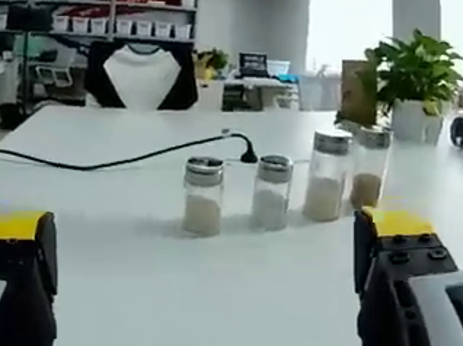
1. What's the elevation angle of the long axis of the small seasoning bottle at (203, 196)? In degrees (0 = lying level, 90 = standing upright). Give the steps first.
Ends: upper (205, 157); lower (201, 235)
Axis, lower to upper (right, down, forward): [0.06, -0.94, -0.35]
Up: [0.09, -0.93, -0.36]
Result: 88°.
